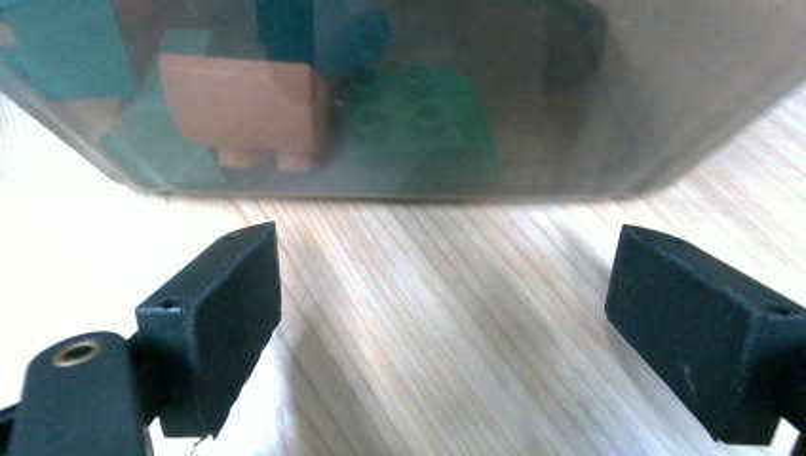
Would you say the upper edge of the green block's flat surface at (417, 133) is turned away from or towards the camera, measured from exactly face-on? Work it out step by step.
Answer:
Normal (right, down, forward): (0.02, 0.91, -0.42)
Result: towards the camera
